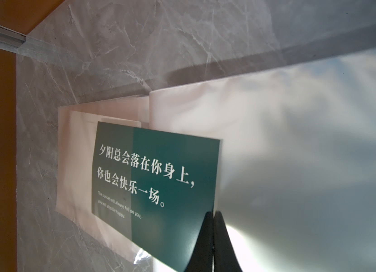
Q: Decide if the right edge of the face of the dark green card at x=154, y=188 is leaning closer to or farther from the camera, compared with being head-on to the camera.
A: closer
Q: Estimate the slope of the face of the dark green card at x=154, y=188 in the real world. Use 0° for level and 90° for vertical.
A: 2 deg
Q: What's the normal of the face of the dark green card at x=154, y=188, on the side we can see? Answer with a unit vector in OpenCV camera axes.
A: x=-0.60, y=-0.01, z=-0.80
